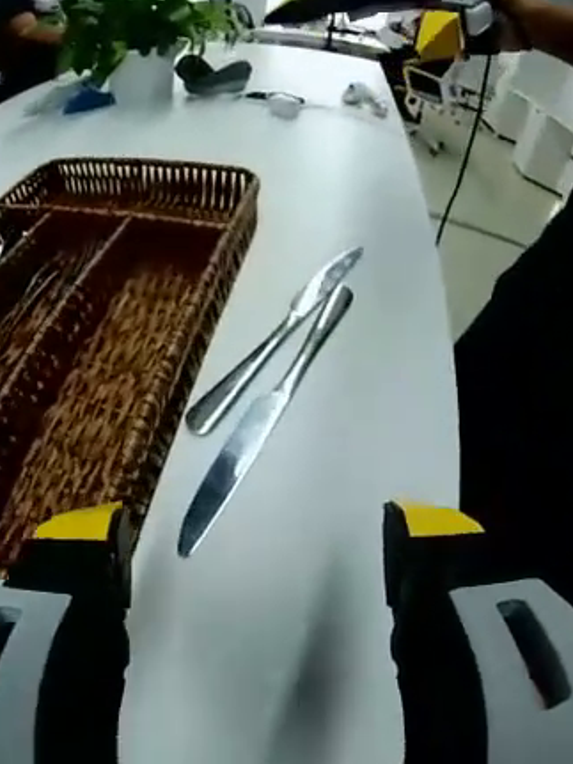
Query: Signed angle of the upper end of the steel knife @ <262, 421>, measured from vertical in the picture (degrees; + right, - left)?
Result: 34
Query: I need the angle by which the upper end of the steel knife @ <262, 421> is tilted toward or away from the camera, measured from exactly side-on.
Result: 29 deg away.
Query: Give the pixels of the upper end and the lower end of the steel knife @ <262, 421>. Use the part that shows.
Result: <347, 288> and <172, 550>
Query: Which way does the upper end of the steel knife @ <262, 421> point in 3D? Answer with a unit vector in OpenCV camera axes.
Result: (0.47, -0.72, 0.51)
